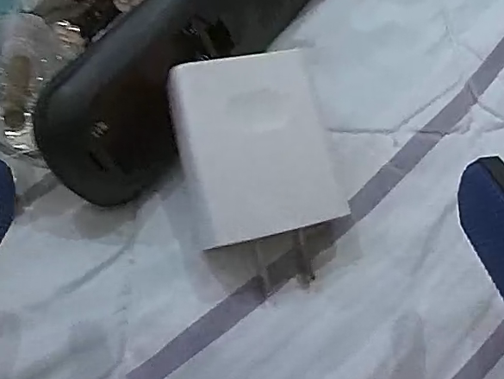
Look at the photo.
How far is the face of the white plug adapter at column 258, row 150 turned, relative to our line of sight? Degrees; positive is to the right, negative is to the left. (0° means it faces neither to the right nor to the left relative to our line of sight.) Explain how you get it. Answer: Normal (right, down, forward): [0.23, -0.19, -0.95]
Result: 14
